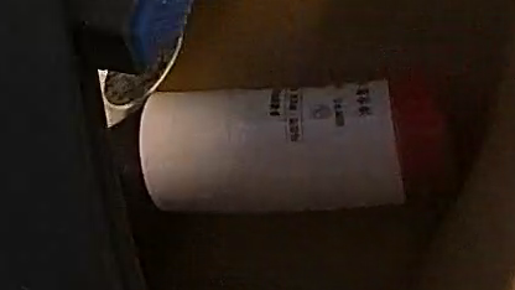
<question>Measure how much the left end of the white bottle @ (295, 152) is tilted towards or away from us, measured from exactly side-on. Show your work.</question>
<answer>Ends: left (138, 146); right (452, 142)
Axis, right to left (right, down, forward): (-0.99, 0.02, 0.17)
Result: 8 degrees away.</answer>
